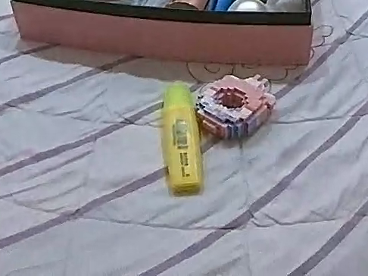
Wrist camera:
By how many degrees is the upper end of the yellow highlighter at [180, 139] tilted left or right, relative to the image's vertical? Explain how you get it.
Ends: upper [175, 84]; lower [187, 193]
Result: Left by 6 deg
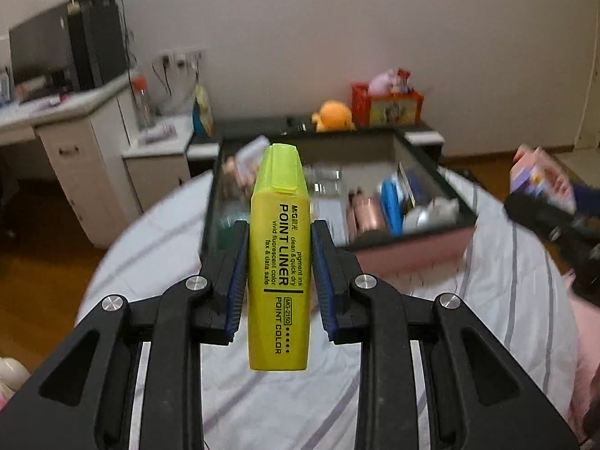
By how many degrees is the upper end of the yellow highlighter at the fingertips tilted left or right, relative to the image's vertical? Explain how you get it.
Ends: upper [280, 143]; lower [279, 371]
Result: 0 deg
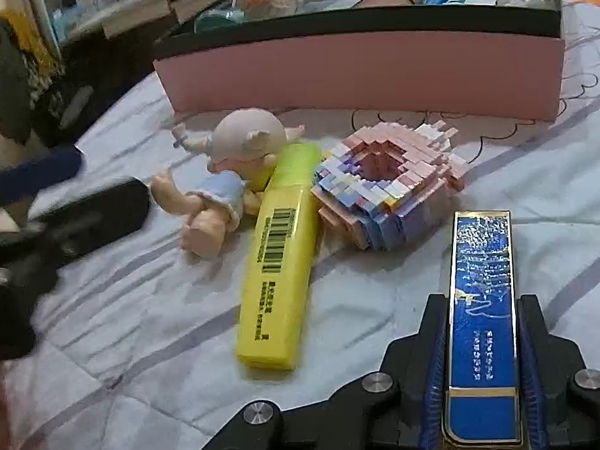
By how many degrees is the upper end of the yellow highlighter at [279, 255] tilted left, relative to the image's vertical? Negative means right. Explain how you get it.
Ends: upper [301, 141]; lower [268, 369]
Result: -8
